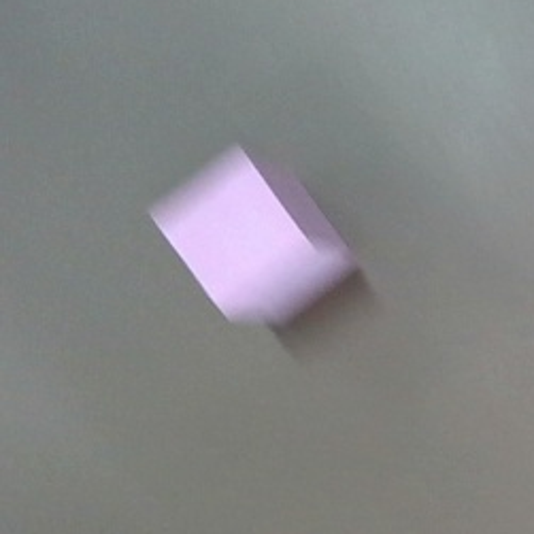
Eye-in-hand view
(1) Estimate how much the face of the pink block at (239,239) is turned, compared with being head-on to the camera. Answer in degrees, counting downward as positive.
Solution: -8
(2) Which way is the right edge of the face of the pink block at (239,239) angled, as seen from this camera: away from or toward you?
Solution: Toward me.
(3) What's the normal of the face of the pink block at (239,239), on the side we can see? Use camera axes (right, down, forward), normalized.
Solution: [-0.45, -0.10, -0.89]
